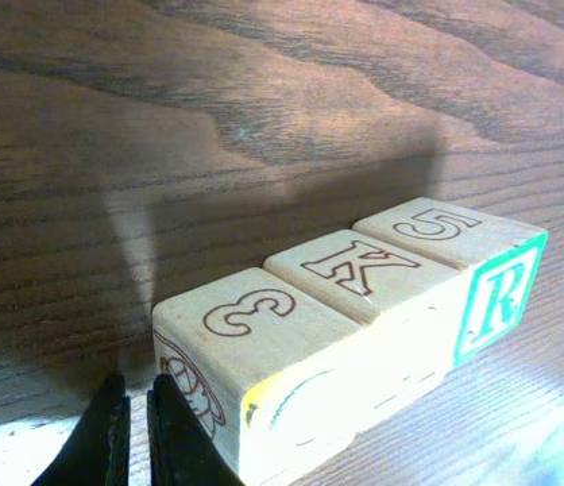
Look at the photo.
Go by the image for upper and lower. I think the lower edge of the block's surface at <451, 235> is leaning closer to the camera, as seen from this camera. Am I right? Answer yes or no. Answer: yes
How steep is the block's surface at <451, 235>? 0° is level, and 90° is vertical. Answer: 88 degrees
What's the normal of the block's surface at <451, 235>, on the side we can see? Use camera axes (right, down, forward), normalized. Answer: [0.06, -0.89, -0.45]
